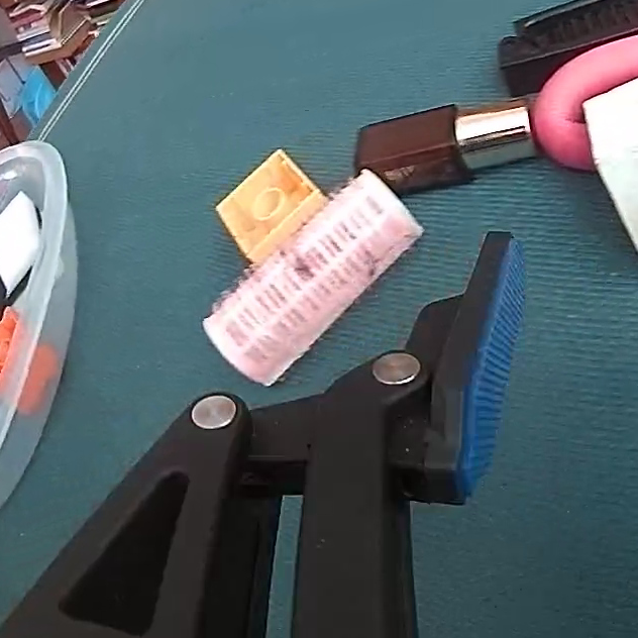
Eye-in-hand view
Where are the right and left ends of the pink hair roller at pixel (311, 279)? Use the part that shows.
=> (397, 196) and (227, 362)
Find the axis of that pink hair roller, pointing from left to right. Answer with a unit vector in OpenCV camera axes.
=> [0.71, -0.70, -0.10]
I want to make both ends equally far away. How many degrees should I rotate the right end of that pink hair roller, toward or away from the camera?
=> Turn it away from the camera by 4 deg
